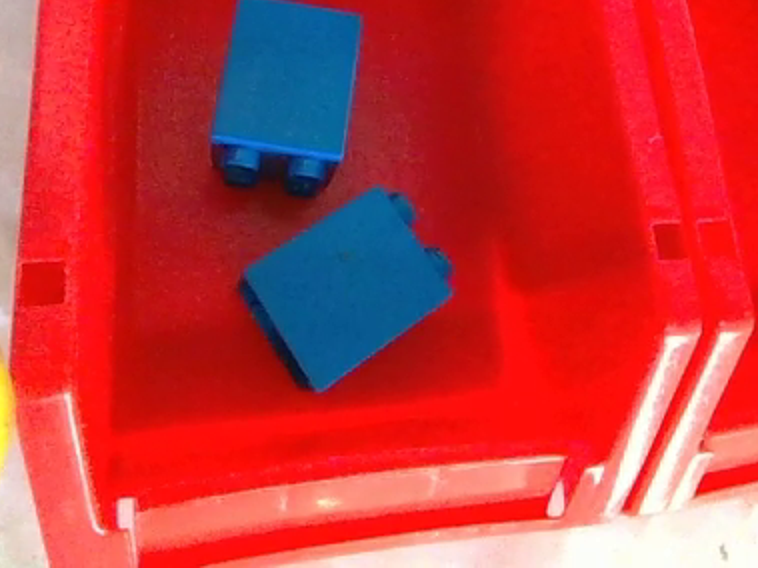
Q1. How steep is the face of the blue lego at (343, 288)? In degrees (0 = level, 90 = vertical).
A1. 3°

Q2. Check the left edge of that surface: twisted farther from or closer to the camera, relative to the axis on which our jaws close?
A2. closer to the camera

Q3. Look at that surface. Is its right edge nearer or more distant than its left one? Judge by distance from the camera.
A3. more distant

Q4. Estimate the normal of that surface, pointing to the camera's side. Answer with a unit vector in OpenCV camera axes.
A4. [0.23, -0.07, -0.97]

